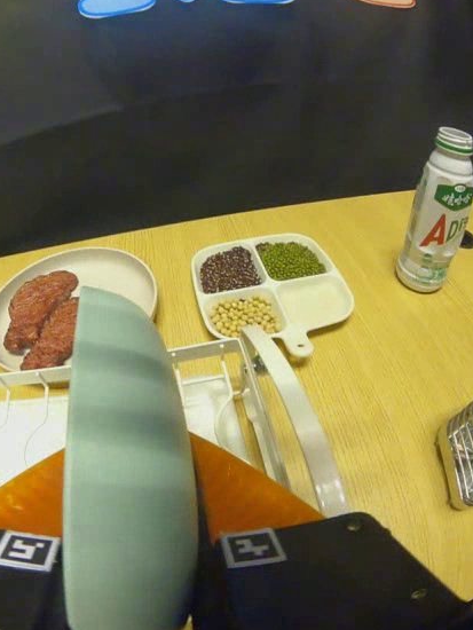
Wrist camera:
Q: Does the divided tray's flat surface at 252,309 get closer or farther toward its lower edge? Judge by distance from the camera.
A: Closer.
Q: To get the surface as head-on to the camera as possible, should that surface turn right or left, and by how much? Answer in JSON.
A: {"turn": "none", "degrees": 0}
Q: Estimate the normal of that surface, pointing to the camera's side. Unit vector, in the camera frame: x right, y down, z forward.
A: x=-0.02, y=-0.68, z=-0.73
